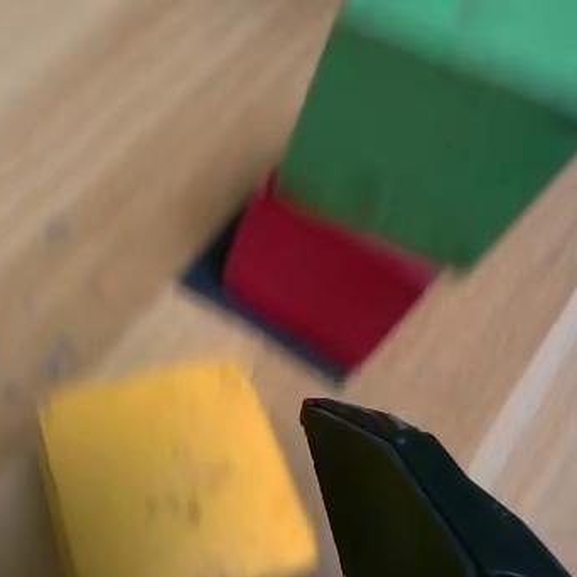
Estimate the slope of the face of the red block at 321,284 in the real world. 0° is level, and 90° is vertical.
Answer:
89 deg
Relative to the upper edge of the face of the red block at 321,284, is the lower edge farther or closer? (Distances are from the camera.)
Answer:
farther
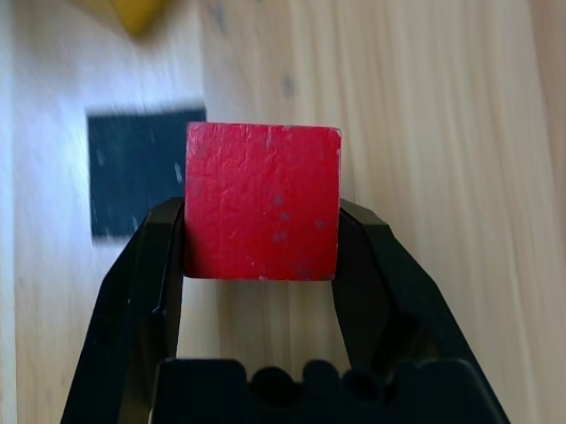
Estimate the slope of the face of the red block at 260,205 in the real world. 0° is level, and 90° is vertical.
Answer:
8 deg
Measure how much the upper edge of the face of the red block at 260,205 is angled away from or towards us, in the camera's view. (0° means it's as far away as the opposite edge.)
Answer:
1 deg towards us
